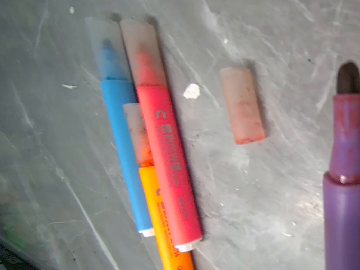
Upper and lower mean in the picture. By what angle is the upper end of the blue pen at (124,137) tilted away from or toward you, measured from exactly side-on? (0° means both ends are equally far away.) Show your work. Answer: Ends: upper (102,18); lower (143,238)
Axis, lower to upper (right, down, forward): [-0.11, -0.99, 0.13]
Result: Away by 8 degrees.
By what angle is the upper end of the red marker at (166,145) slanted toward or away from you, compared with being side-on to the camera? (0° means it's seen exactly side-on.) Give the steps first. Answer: Ends: upper (134,20); lower (192,249)
Axis, lower to upper (right, down, forward): [-0.18, -0.98, 0.12]
Result: Away by 6 degrees.
